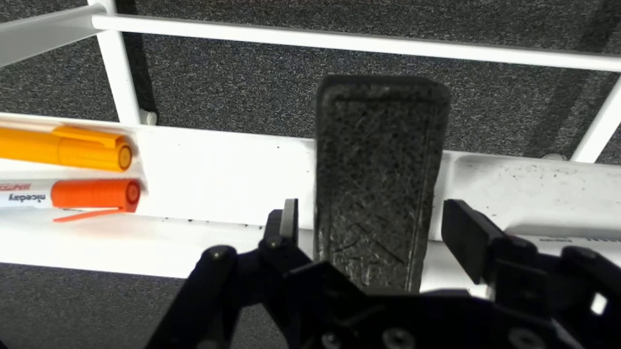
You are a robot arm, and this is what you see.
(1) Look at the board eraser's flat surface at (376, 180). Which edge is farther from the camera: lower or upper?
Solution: Lower
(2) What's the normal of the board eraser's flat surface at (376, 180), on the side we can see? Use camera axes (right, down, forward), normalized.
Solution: x=-0.02, y=0.32, z=-0.95
